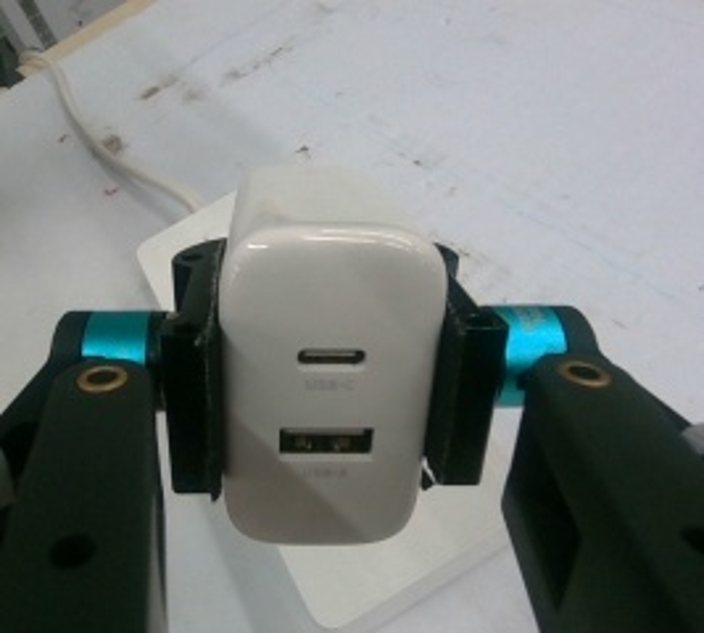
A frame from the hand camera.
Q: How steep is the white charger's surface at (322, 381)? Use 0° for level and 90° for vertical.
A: 57°
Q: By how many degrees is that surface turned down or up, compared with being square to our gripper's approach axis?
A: 2° down
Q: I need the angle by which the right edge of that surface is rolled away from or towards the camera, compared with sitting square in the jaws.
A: 2° towards the camera
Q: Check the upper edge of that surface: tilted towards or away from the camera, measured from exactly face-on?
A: towards the camera
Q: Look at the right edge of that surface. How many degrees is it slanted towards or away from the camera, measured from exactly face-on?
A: 4° away from the camera
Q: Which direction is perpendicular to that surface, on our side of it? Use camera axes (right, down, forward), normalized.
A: x=0.12, y=0.34, z=-0.93
